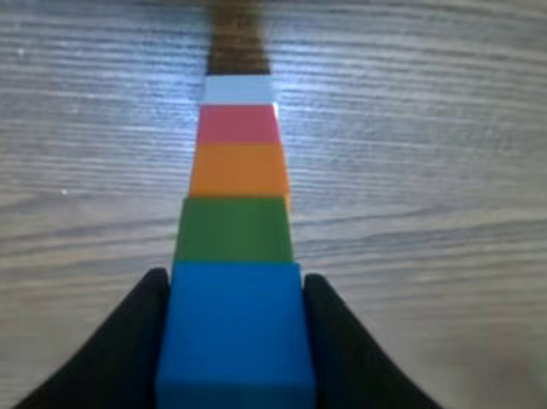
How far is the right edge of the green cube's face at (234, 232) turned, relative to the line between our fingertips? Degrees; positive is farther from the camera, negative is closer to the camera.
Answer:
-1
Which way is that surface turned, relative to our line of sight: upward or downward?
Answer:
up
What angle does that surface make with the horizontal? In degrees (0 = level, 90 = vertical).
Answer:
88 degrees
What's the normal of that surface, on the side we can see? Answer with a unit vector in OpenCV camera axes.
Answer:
[0.04, -0.78, -0.63]
